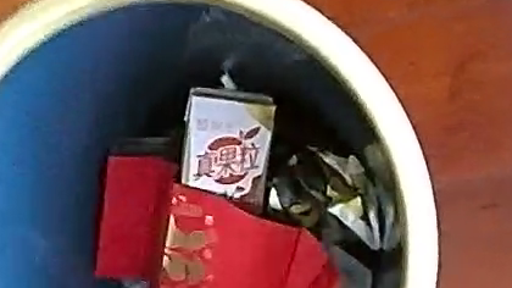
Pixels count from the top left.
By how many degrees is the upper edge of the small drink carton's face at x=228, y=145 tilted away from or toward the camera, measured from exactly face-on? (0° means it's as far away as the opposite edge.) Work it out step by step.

Normal (right, down, forward): x=0.11, y=0.22, z=-0.97
Result: Toward the camera by 13 degrees

